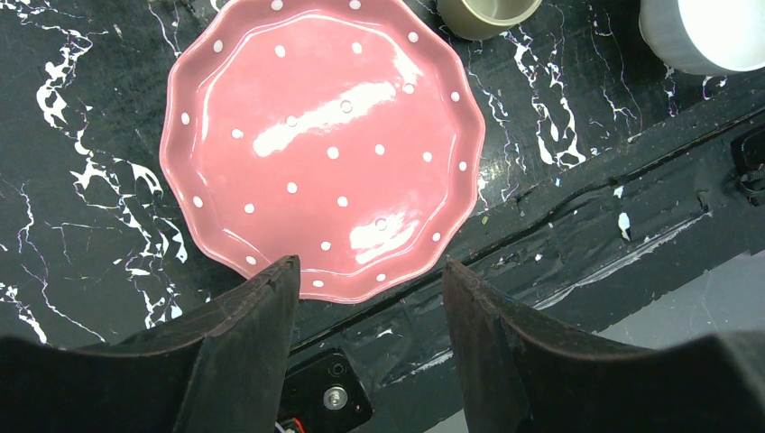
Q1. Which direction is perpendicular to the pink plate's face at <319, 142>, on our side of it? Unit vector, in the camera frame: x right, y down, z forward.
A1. x=0.24, y=0.07, z=-0.97

